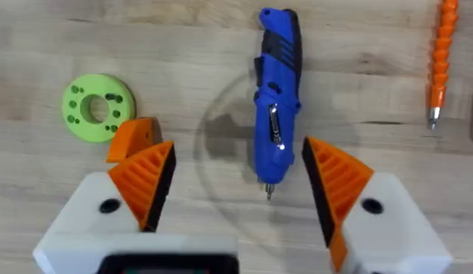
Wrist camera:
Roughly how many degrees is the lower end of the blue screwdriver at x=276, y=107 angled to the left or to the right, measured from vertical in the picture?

4 degrees to the left.

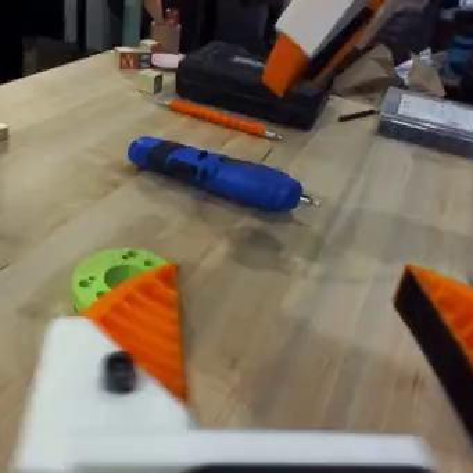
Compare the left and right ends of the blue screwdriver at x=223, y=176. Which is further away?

The left end.

